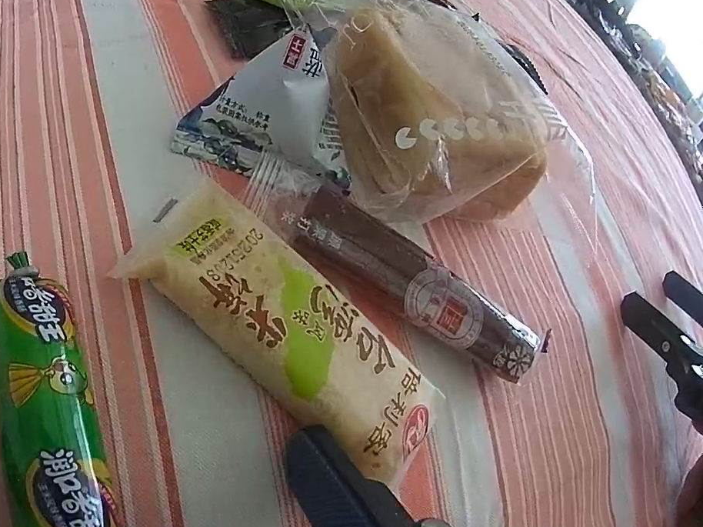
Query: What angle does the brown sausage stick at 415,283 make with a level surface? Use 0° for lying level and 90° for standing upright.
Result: 1 degree
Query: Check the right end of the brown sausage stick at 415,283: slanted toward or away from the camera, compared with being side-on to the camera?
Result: away
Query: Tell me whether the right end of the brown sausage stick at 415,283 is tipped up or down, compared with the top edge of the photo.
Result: down
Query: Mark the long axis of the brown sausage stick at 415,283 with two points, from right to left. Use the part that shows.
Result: 528,376 and 290,200
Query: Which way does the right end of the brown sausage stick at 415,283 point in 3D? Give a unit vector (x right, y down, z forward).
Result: [0.83, 0.53, 0.17]
